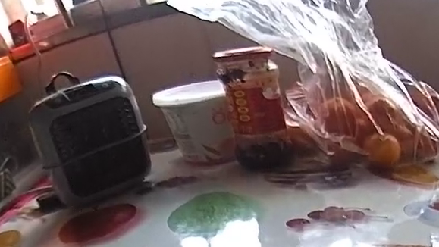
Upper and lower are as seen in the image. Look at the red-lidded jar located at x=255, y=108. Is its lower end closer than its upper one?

no

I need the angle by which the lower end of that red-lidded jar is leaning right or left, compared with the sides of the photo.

12° right

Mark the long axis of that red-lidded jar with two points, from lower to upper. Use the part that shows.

x=267, y=169 and x=241, y=48

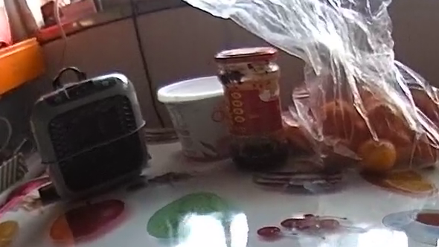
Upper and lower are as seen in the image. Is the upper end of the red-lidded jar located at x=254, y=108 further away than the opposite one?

no

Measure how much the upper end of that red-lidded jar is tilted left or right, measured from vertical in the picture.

8° left

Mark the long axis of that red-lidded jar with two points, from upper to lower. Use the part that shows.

x=245, y=47 and x=262, y=168

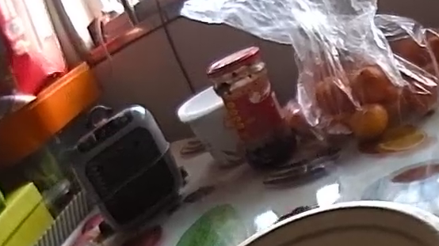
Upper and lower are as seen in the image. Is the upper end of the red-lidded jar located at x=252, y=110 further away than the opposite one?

no

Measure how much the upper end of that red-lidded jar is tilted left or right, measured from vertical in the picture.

23° left

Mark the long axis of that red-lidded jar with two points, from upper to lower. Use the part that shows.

x=229, y=54 and x=276, y=167

